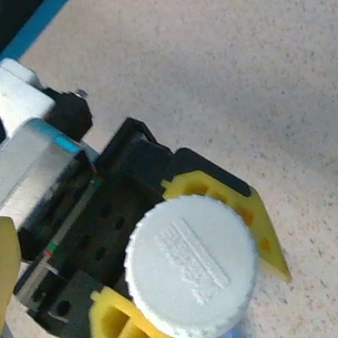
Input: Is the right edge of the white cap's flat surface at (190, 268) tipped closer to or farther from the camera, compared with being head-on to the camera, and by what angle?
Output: 7° closer
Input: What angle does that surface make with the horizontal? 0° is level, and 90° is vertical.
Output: 20°
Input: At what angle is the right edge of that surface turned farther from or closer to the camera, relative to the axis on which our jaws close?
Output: 6° closer
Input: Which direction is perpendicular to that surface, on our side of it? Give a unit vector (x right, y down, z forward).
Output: x=-0.17, y=-0.33, z=-0.93
